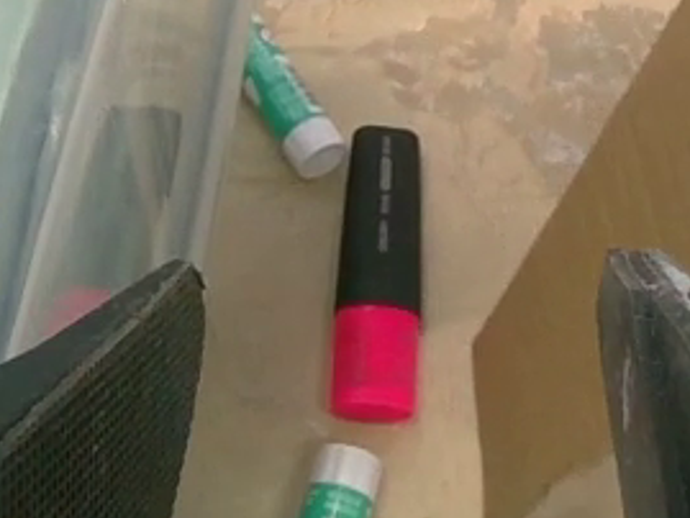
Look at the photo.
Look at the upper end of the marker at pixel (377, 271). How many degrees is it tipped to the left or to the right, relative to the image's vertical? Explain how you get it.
Ends: upper (385, 127); lower (369, 420)
Result: To the right by 3 deg
